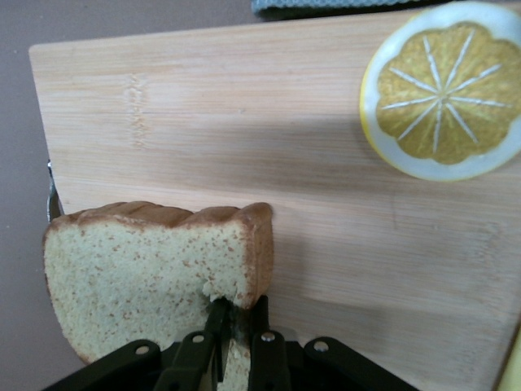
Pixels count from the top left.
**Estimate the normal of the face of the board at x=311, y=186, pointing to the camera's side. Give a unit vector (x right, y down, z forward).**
x=-0.35, y=0.26, z=-0.90

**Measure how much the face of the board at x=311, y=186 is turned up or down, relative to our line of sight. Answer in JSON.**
{"direction": "down", "degrees": 14}

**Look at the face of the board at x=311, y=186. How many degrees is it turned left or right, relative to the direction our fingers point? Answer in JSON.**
{"direction": "left", "degrees": 21}

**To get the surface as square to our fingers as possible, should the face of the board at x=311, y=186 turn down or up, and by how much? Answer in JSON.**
{"turn": "up", "degrees": 9}

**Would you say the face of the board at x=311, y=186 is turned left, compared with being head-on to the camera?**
yes

